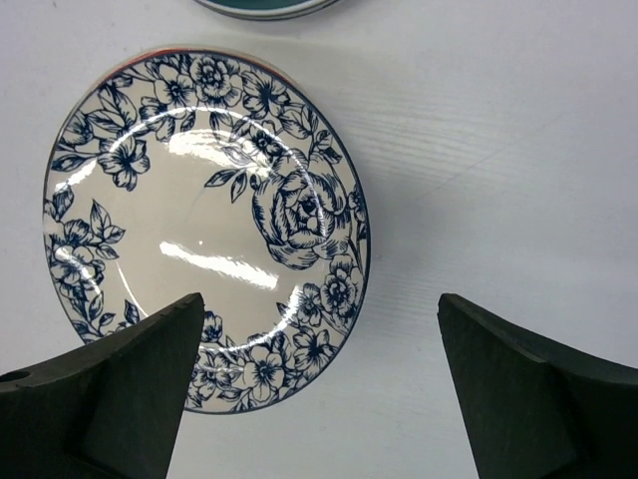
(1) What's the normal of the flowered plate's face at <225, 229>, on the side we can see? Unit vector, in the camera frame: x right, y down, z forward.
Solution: (-0.27, 0.14, -0.95)
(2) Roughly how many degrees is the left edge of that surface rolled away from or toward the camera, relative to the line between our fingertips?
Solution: away by 15 degrees
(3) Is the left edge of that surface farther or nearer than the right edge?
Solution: farther
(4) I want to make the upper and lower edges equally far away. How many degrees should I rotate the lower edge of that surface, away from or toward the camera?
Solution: turn it toward the camera by 7 degrees
